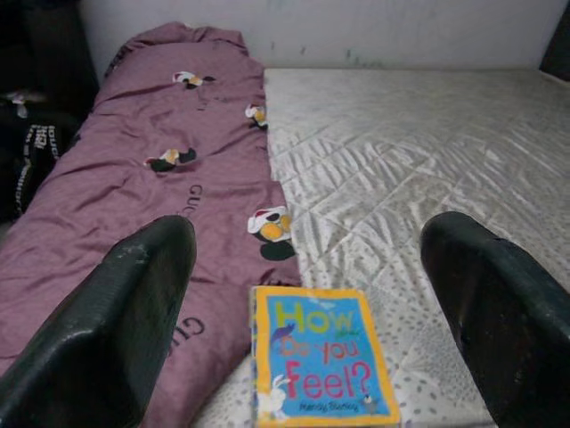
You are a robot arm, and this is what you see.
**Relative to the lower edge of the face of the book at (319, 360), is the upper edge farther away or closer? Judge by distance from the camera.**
Farther away.

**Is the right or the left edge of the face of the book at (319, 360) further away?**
Right.

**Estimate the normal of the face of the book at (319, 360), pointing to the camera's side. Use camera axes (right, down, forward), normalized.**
[0.14, -0.77, -0.62]

